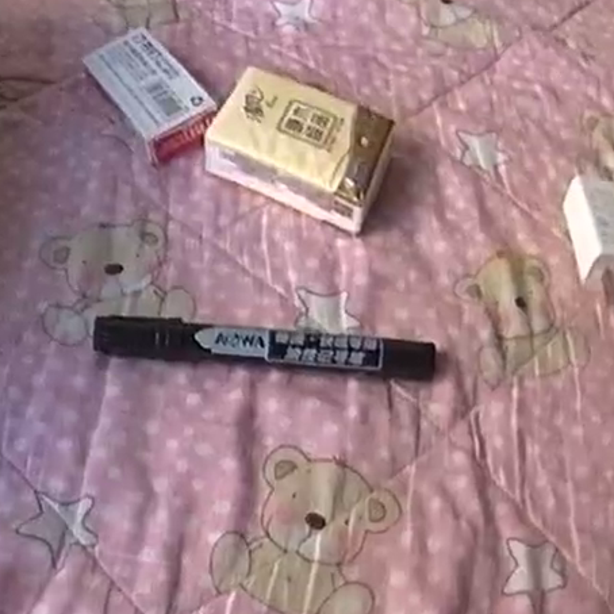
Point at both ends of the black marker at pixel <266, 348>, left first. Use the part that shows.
<92, 334> and <437, 361>
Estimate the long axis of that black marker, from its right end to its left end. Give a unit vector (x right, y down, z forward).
x=-0.99, y=-0.07, z=-0.15
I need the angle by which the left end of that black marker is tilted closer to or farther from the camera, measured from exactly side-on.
6° closer.
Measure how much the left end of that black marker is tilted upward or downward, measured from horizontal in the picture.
5° up.
